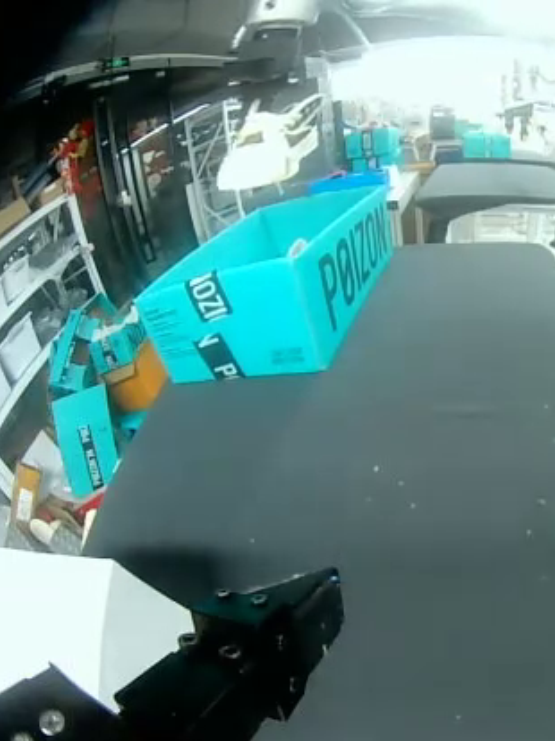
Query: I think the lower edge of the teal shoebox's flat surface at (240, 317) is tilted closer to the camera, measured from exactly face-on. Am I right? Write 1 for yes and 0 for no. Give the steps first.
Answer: Normal (right, down, forward): [-0.36, 0.62, -0.70]
Result: 0
